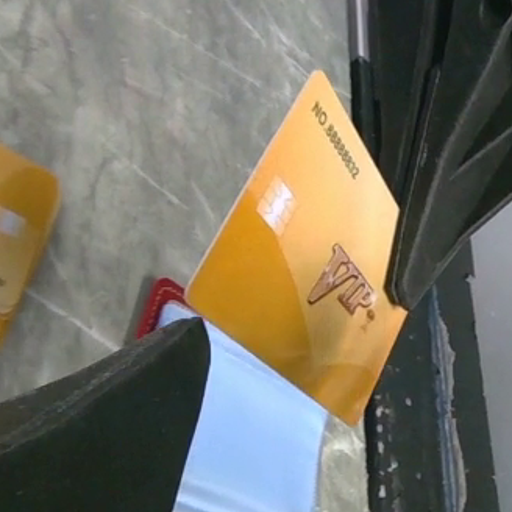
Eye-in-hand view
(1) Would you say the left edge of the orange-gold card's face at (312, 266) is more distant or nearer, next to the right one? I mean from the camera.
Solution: Nearer
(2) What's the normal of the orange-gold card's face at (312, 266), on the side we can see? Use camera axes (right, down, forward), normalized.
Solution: x=0.75, y=0.22, z=-0.62
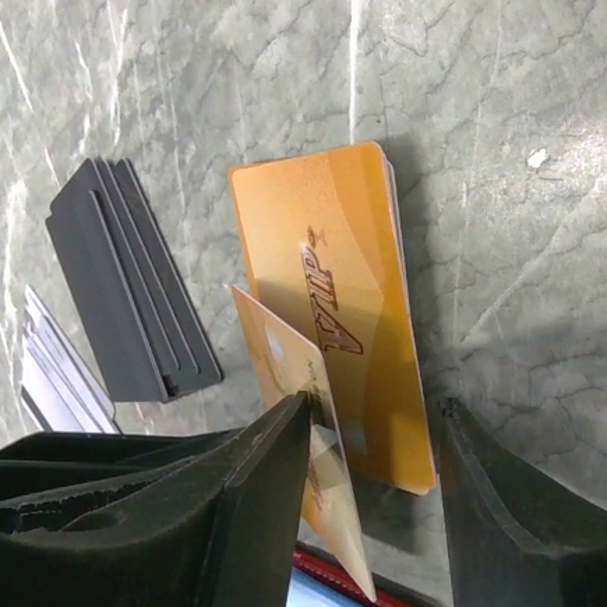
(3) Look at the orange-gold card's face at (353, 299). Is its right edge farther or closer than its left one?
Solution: Closer
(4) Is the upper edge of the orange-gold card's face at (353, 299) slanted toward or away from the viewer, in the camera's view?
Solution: Toward
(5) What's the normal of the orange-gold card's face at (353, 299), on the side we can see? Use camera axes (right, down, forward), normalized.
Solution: x=-0.72, y=0.28, z=-0.64
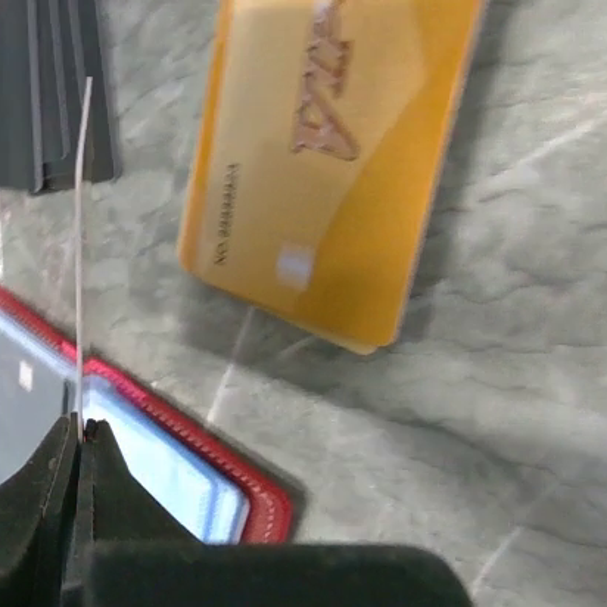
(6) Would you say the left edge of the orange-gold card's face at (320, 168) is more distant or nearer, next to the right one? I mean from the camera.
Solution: More distant
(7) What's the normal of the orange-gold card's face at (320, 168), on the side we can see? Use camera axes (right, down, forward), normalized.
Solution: x=-0.56, y=0.15, z=-0.81
